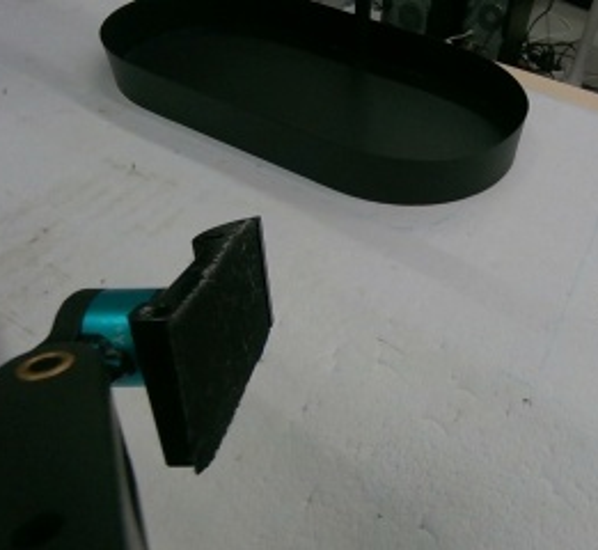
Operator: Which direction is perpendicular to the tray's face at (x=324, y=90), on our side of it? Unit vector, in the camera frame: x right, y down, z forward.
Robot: (-0.06, -0.67, -0.74)
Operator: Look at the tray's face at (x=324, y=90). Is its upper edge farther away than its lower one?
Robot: Yes
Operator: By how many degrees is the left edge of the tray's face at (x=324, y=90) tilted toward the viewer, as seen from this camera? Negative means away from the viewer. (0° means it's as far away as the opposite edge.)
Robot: 0
